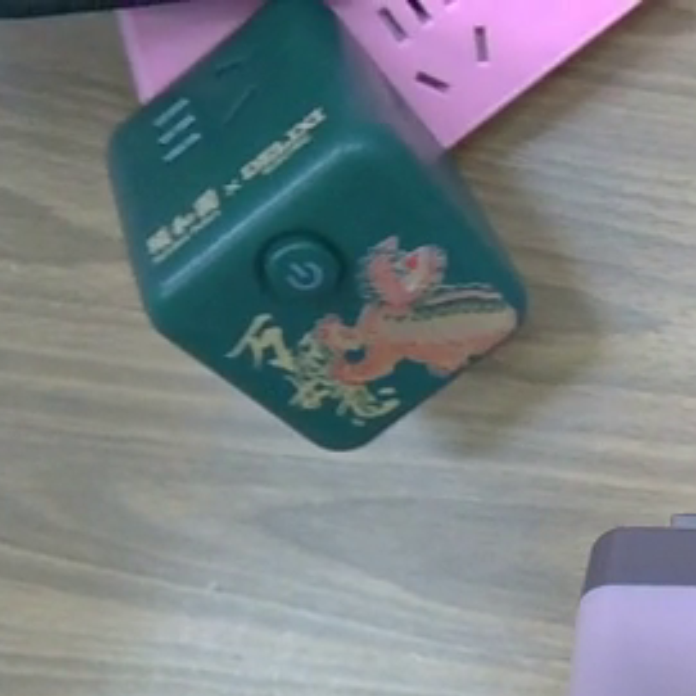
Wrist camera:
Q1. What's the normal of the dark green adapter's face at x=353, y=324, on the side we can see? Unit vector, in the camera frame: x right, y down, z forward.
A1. x=0.15, y=0.58, z=-0.80

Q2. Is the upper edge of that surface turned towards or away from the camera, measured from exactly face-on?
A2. Towards.

